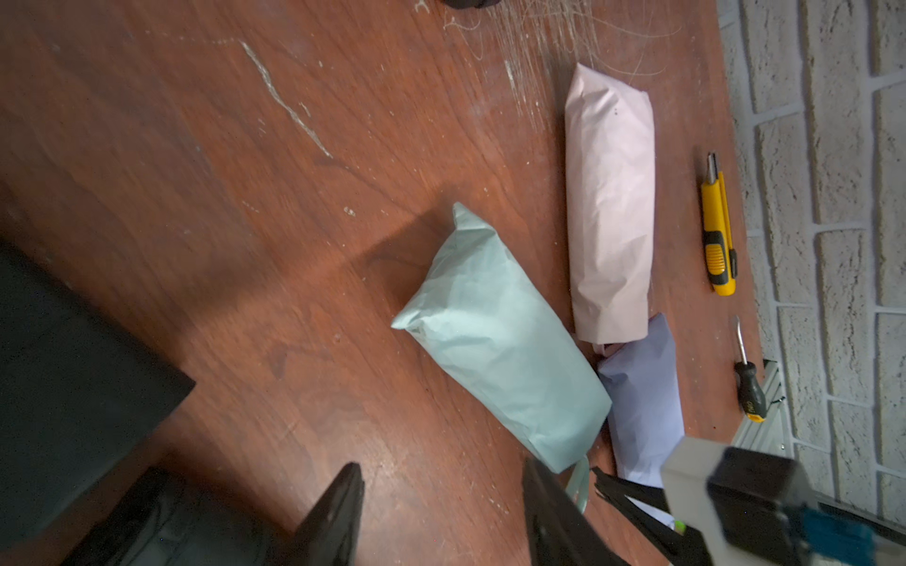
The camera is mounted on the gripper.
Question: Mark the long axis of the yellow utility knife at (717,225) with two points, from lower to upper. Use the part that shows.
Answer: (724,296) and (710,153)

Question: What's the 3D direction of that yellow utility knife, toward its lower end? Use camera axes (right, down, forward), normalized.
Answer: x=0.29, y=0.93, z=0.21

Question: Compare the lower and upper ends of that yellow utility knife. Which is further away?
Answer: lower

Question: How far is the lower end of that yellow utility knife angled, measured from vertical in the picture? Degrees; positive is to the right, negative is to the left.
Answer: 6

